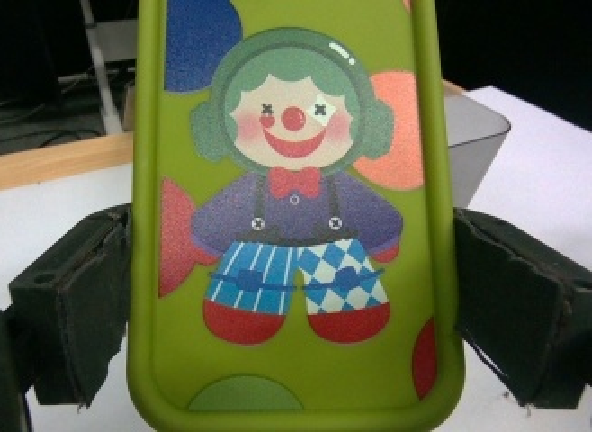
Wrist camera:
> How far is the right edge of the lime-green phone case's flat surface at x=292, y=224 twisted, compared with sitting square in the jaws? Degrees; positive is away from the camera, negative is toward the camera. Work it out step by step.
Normal (right, down, forward): (0.13, -0.13, -0.98)
Line between the fingertips: (0.99, 0.00, 0.11)
Result: 1
